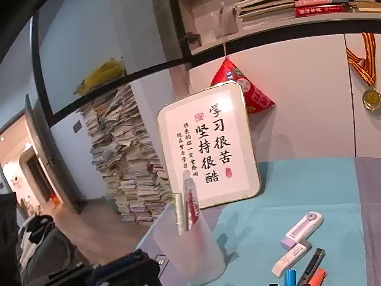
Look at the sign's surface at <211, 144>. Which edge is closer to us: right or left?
Right
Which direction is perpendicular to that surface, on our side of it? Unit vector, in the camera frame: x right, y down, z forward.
(-0.43, -0.07, -0.90)
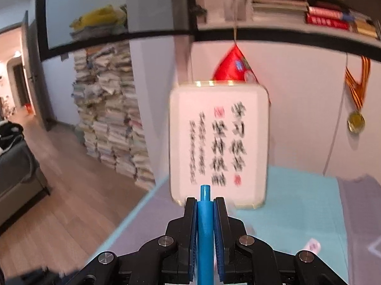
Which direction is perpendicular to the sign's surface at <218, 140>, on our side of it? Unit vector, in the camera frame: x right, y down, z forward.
(-0.22, 0.06, -0.97)
